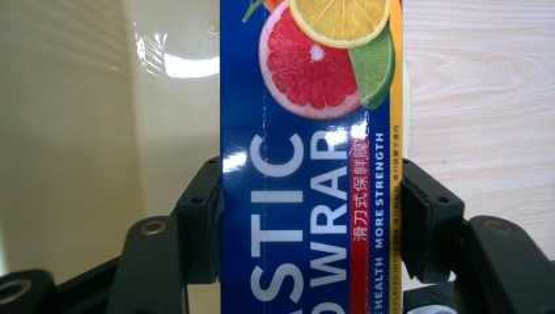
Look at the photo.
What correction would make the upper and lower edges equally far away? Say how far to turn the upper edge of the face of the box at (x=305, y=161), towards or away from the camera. Turn it 1° away from the camera
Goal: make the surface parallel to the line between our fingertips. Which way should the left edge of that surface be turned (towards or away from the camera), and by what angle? Turn it 2° away from the camera
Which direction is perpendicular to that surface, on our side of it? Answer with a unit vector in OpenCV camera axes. [0.03, 0.01, -1.00]
